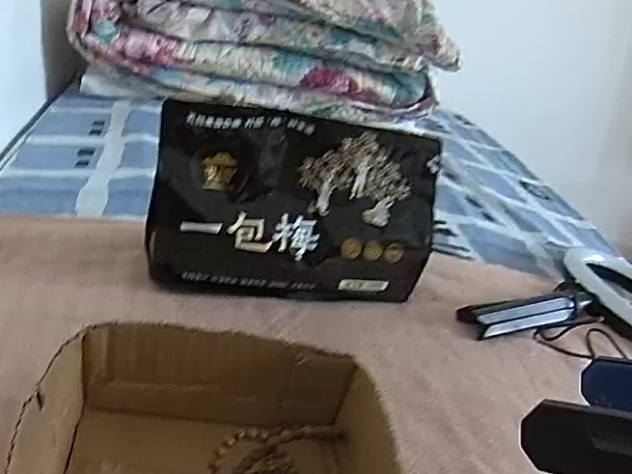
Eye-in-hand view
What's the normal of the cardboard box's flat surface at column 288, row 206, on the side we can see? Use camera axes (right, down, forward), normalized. x=0.36, y=0.19, z=-0.92
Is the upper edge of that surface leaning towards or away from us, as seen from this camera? towards
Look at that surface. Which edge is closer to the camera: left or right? left
